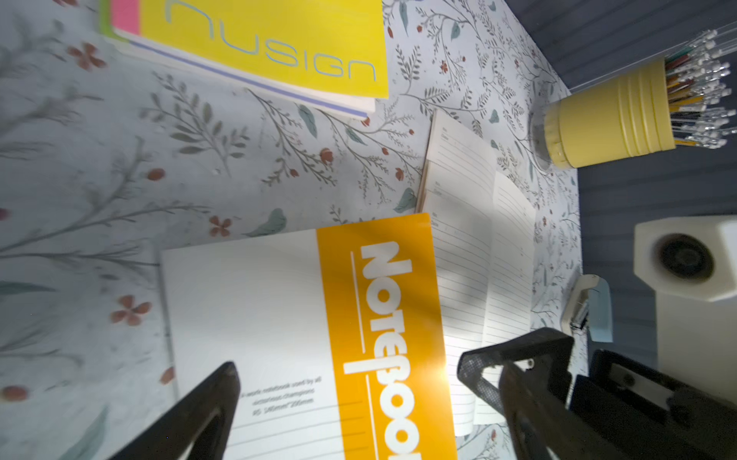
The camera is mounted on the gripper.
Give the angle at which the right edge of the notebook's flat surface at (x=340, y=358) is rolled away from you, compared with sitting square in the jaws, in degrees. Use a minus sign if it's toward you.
-6
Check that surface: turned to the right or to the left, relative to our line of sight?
Left
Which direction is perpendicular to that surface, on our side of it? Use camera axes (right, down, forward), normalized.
[-0.11, 0.06, -0.99]
